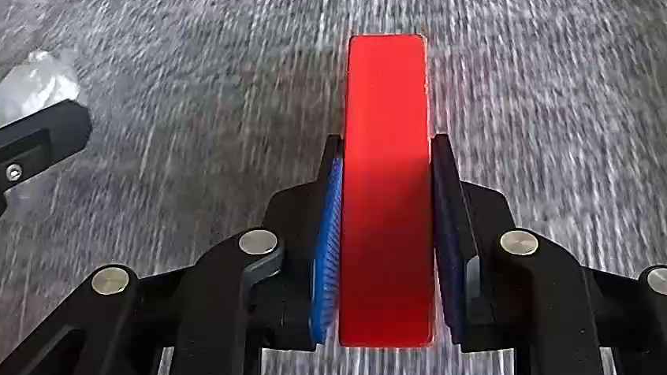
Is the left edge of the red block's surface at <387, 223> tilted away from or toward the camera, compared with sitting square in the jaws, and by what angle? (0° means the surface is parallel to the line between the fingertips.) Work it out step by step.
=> Normal (right, down, forward): x=-0.14, y=-0.26, z=-0.95
Line between the fingertips: x=1.00, y=0.02, z=-0.10
Result: 3° away
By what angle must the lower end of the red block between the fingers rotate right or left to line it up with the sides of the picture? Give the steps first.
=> Ends: lower <391, 347>; upper <382, 36>
Result: turn it 2° left
